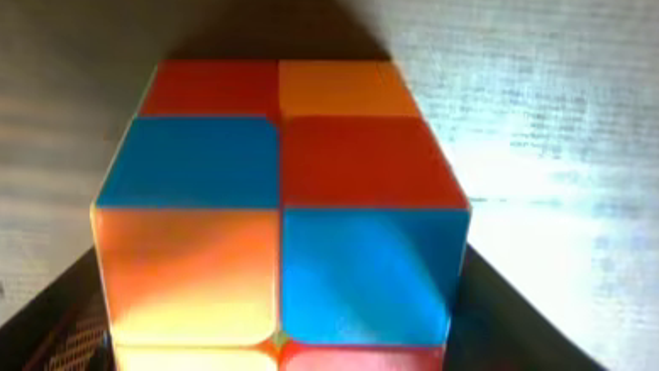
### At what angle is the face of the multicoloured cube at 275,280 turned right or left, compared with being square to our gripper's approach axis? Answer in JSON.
{"direction": "left", "degrees": 1}

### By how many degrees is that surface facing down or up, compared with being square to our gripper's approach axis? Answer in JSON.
{"direction": "up", "degrees": 3}

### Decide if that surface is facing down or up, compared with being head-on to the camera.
down

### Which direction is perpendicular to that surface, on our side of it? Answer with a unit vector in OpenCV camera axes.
(0.09, 0.56, -0.82)

